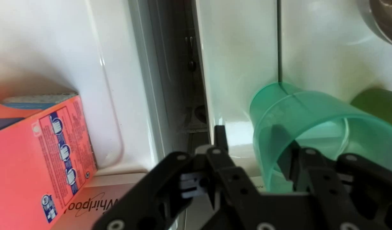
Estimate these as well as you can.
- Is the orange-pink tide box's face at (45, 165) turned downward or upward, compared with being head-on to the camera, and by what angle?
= upward by 1°
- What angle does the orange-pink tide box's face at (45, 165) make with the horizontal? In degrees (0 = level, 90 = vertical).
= 90°
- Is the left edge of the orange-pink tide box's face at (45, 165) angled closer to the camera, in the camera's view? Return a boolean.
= true
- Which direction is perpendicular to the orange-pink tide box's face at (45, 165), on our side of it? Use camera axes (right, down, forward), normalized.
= (1.00, -0.07, -0.06)
